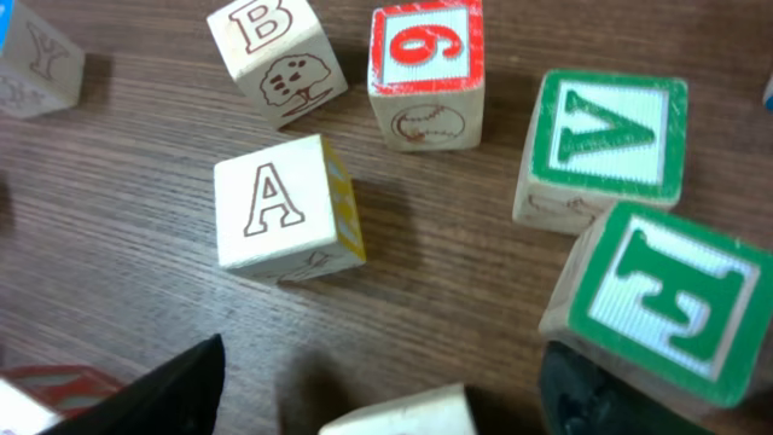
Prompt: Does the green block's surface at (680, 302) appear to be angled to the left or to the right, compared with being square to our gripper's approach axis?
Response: left

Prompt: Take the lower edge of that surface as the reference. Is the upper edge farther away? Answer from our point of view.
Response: yes

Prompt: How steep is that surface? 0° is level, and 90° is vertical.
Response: 3 deg

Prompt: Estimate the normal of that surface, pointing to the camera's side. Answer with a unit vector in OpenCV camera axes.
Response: [-0.24, -0.31, -0.92]

